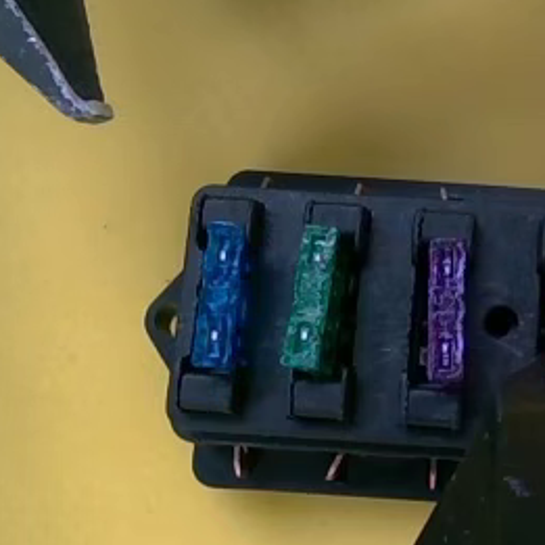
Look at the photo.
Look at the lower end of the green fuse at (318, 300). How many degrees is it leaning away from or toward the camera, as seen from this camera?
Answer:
Toward the camera by 10°
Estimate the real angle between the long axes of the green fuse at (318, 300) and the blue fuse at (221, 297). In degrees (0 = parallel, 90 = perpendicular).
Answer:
3°
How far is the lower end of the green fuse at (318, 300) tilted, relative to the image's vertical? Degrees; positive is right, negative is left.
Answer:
-7
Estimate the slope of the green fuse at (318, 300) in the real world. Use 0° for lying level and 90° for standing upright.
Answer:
1°
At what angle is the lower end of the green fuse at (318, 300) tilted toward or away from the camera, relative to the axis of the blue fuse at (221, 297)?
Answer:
Away from the camera by 1°
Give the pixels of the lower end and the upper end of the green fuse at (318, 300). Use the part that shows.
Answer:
(309, 374) and (326, 226)
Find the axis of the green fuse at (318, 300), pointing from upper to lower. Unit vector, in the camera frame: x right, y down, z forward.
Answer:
[-0.13, 0.97, -0.20]
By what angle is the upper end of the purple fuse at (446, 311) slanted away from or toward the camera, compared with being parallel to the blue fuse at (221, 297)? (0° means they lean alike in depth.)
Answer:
Away from the camera by 3°
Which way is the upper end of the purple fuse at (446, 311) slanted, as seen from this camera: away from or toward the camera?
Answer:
Away from the camera
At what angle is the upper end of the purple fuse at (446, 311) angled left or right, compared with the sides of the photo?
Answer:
Right by 2°
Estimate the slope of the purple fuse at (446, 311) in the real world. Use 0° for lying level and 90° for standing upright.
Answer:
5°
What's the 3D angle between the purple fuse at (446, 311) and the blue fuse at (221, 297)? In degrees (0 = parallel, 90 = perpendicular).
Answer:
3°
